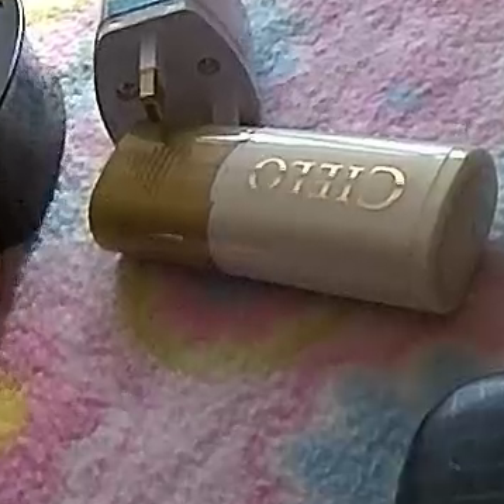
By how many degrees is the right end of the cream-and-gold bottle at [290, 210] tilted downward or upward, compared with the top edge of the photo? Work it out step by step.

Ends: right [489, 242]; left [94, 178]
Result: 9° downward

